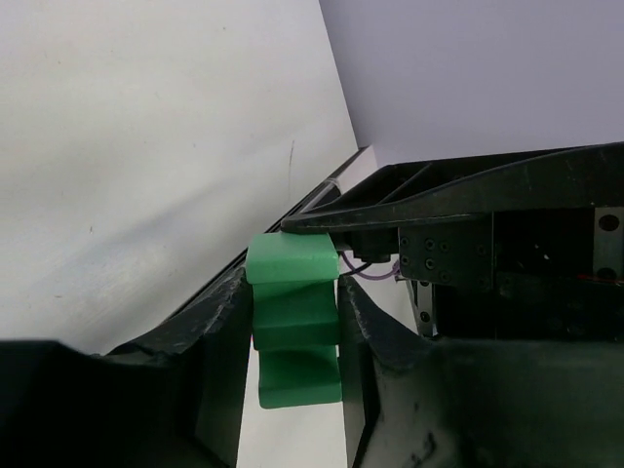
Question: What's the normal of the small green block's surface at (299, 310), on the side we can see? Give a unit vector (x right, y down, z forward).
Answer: (0.02, -0.51, -0.86)

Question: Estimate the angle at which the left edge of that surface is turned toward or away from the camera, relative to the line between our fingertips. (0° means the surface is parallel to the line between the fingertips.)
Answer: Toward the camera by 1°.

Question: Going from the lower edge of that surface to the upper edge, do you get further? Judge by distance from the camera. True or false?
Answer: True.

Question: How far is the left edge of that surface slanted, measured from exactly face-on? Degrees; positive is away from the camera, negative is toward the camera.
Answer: 0

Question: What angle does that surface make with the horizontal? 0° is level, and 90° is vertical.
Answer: 60°.

